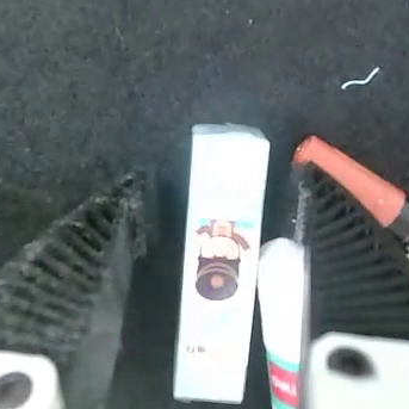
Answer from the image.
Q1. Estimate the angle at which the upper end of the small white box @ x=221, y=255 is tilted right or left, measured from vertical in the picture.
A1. 6 deg right

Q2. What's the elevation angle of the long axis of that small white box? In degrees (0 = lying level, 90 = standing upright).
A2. 1 deg

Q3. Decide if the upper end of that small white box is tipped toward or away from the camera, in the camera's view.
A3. Toward

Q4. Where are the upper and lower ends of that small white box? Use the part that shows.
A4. x=234, y=125 and x=206, y=403

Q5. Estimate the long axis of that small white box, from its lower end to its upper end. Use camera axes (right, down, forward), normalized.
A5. (0.09, -0.94, -0.33)

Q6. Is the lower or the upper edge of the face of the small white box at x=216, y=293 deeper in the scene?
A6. Lower

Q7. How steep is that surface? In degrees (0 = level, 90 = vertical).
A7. 2 deg

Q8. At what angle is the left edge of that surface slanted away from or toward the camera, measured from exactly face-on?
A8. 1 deg toward

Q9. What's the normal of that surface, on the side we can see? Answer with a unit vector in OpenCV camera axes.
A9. (0.00, 0.34, -0.94)

